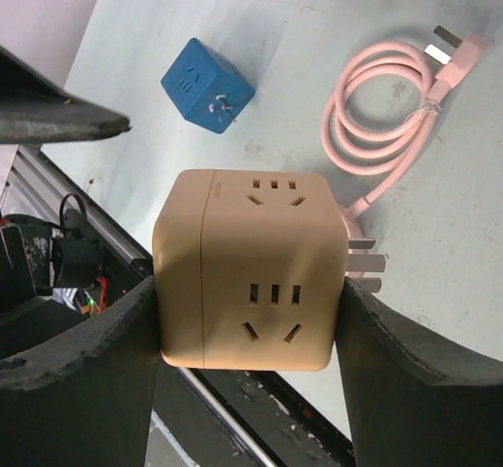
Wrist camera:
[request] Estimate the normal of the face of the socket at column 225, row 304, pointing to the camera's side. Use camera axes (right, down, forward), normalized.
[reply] [-0.01, 0.40, -0.91]
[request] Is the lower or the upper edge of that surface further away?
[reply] Lower.
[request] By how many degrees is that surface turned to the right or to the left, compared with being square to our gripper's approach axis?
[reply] 0 degrees.
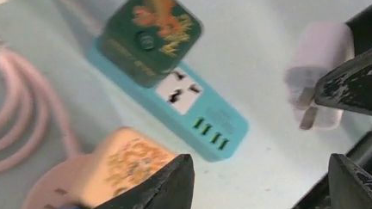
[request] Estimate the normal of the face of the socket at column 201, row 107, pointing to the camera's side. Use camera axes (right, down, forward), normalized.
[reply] [0.36, -0.19, -0.91]
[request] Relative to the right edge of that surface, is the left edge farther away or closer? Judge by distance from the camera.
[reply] Closer.
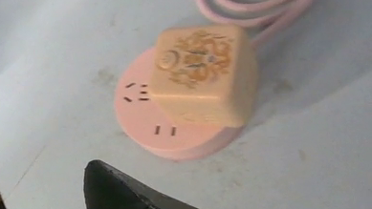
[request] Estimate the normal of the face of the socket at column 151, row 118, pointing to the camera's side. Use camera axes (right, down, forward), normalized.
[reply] [-0.24, -0.36, -0.90]
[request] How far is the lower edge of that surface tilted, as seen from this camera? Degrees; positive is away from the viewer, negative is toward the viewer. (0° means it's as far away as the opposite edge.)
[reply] -21
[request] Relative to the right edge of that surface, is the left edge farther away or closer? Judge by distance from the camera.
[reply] Farther away.
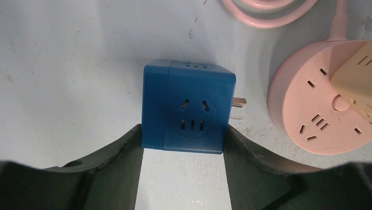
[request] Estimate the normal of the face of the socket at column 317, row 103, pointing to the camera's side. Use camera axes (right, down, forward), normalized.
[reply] [-0.01, 0.30, -0.95]
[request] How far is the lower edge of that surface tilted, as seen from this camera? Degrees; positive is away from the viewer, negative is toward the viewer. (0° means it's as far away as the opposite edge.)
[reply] 21
